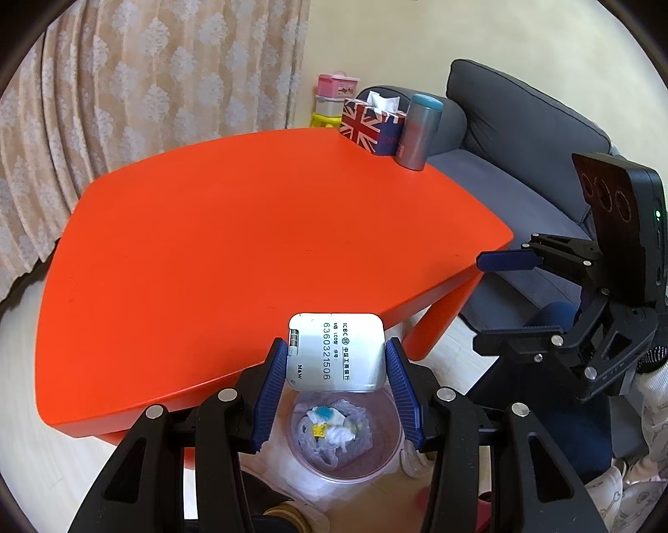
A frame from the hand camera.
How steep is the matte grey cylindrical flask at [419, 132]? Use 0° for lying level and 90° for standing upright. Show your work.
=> Ends: upper [430, 96]; lower [406, 168]
Axis, lower to upper (right, down, forward): x=0.15, y=-0.68, z=-0.72
Up: x=0.14, y=-0.69, z=-0.71
Result: 89°
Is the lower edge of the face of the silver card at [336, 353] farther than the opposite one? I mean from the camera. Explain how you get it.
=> Normal (right, down, forward): x=0.05, y=-0.53, z=-0.84
Result: no
